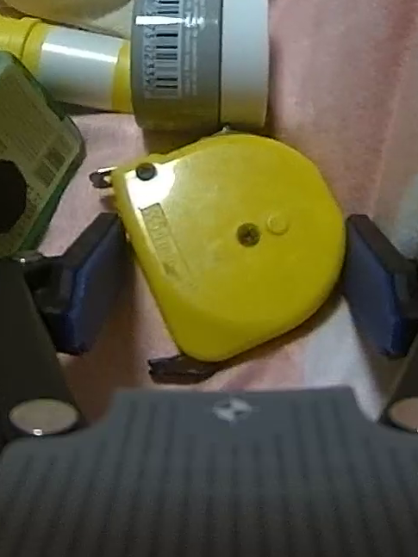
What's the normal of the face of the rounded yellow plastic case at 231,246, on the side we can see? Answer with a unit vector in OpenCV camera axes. x=-0.03, y=-0.15, z=-0.99
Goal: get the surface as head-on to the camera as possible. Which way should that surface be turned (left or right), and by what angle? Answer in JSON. {"turn": "none", "degrees": 0}
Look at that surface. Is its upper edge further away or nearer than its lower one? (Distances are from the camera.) Further away
